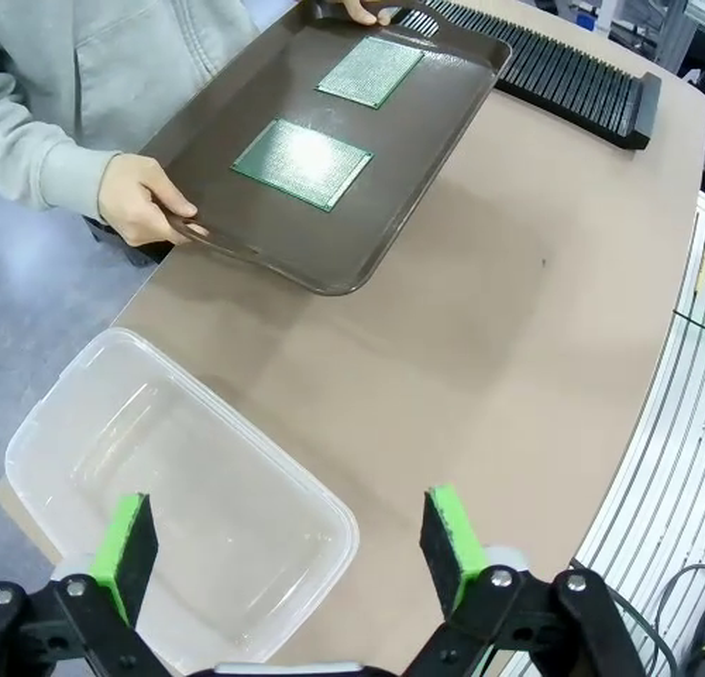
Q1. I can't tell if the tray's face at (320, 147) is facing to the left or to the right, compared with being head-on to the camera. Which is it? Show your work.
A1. Normal (right, down, forward): (-0.11, -0.39, -0.92)
Result: To the left

